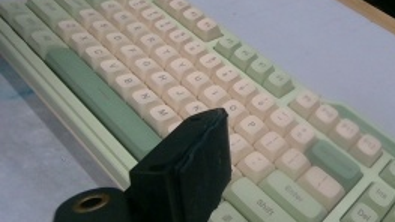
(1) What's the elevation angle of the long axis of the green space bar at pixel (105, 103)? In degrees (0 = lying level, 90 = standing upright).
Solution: 0 degrees
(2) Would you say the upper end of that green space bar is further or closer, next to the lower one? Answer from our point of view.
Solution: further
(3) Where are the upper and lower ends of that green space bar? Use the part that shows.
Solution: (51, 49) and (150, 150)
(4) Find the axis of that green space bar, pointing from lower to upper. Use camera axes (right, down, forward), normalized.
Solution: x=-0.60, y=-0.57, z=0.56
